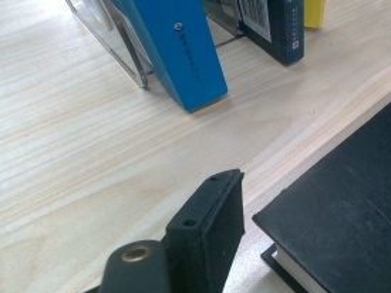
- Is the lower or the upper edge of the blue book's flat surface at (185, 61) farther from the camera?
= Lower.
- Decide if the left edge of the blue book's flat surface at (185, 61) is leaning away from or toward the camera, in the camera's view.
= Toward.
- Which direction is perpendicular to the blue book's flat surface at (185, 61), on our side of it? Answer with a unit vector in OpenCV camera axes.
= (0.30, 0.64, -0.71)
